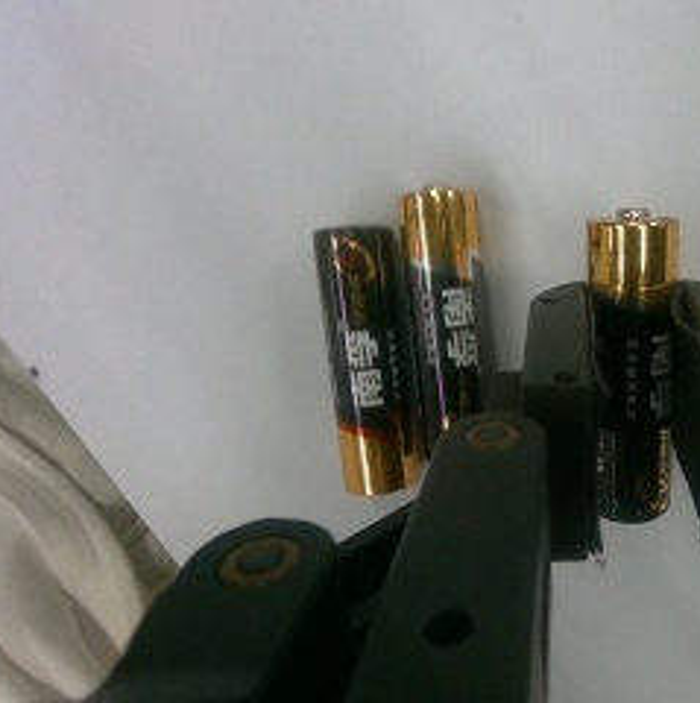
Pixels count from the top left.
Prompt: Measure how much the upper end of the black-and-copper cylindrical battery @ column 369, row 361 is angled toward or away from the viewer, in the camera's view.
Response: 8 degrees toward the viewer

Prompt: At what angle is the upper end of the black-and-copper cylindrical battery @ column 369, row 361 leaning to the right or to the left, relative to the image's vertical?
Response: 7 degrees to the left

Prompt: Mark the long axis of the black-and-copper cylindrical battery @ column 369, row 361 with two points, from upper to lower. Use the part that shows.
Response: column 353, row 228 and column 385, row 493

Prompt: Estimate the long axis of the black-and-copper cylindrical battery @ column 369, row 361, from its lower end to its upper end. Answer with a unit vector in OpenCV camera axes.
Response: (-0.12, -0.99, -0.11)

